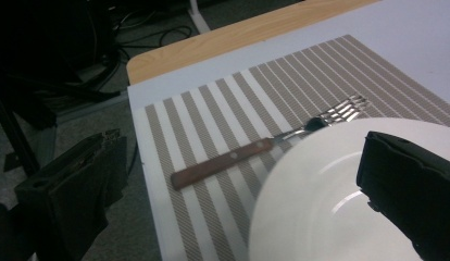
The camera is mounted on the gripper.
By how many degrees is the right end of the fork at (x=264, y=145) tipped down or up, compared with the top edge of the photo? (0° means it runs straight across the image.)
22 degrees up

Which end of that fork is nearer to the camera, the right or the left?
the left end

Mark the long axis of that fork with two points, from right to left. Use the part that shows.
(x=368, y=102) and (x=171, y=182)

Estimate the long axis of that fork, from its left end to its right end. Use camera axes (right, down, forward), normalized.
x=0.91, y=-0.34, z=0.21

